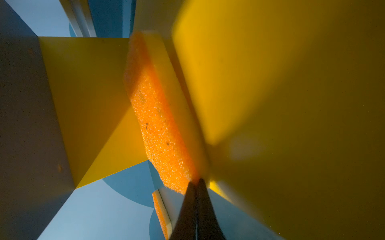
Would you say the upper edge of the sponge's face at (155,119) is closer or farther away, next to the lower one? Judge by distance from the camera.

closer

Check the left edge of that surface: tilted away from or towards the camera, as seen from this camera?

away from the camera

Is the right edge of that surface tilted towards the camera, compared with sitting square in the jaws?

yes

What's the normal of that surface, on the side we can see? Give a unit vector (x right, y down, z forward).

[-0.77, 0.33, -0.54]

